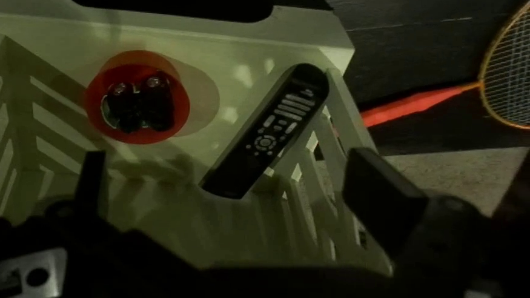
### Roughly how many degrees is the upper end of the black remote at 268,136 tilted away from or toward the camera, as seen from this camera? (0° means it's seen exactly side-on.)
toward by 39 deg

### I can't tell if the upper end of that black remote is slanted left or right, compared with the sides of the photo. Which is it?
right

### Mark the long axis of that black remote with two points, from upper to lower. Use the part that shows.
322,70 and 216,199

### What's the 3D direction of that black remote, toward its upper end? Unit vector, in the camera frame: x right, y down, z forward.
x=0.49, y=-0.61, z=-0.62

